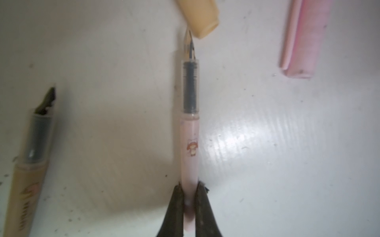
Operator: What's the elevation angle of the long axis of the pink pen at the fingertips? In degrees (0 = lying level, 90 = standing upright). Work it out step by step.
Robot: Ends: lower (189, 230); upper (190, 28)
Axis, upper to lower (right, down, forward): (-0.01, 0.98, 0.21)
Up: (0.11, 0.24, -0.96)
Result: 2 degrees
